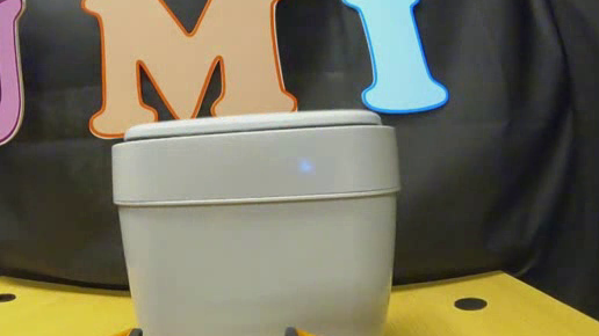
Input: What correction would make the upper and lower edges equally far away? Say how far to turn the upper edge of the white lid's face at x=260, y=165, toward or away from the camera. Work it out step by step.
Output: Normal (right, down, forward): (0.08, 0.04, -1.00)
Result: turn it 2° away from the camera
